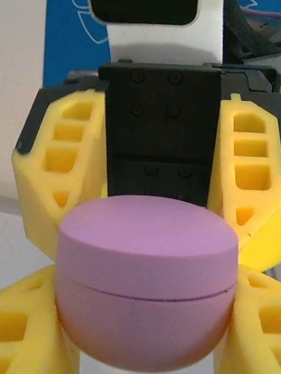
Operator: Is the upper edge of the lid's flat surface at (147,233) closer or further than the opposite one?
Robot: further
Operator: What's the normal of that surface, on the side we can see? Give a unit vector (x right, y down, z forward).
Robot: x=0.07, y=-0.96, z=-0.26
